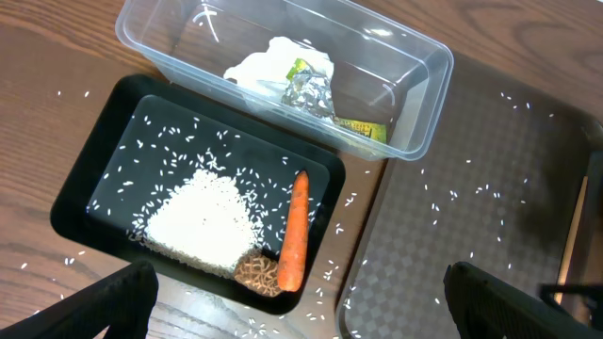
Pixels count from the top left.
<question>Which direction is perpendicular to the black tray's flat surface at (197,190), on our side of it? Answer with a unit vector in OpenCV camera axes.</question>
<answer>x=0.12, y=-0.12, z=-0.99</answer>
